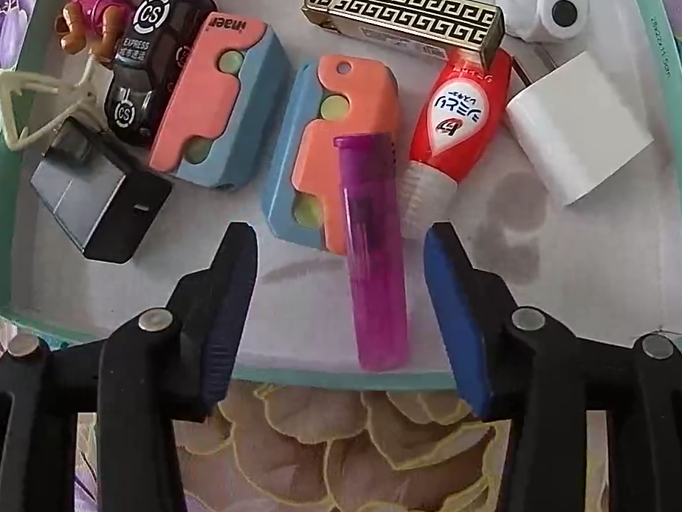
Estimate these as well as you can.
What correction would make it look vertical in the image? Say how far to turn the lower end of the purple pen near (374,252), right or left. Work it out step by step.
Ends: lower (384,370); upper (363,133)
Result: Turn it 5 degrees left.
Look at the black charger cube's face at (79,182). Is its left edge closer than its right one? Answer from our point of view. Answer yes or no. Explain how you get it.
Normal (right, down, forward): (-0.24, -0.06, -0.97)
Result: No.
